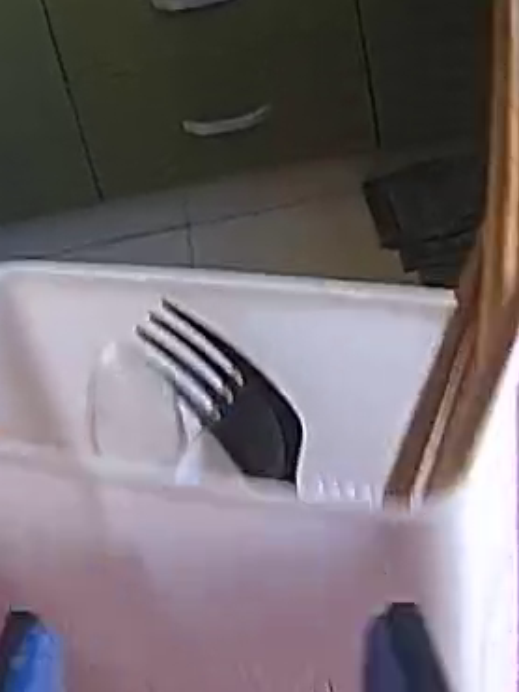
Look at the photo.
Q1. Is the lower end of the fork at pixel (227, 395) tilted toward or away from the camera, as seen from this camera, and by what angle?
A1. away from the camera by 5°

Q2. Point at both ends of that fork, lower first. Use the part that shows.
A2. (300, 480) and (154, 310)

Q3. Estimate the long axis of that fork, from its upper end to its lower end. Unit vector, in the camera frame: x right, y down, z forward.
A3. [0.65, 0.76, 0.08]

